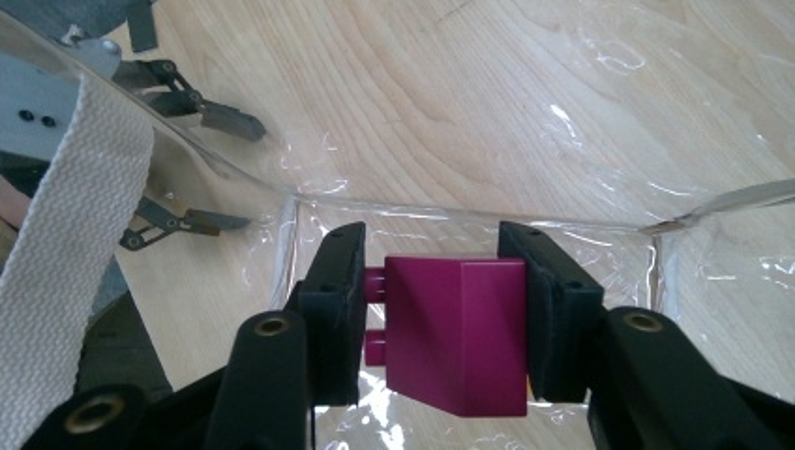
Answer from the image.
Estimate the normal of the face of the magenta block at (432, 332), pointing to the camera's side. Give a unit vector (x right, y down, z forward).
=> x=-0.57, y=0.00, z=-0.82
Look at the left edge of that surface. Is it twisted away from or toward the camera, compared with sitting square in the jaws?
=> Away
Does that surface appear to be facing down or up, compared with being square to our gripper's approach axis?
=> Up
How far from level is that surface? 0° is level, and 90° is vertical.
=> 28°
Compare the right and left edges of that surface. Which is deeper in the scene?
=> Left
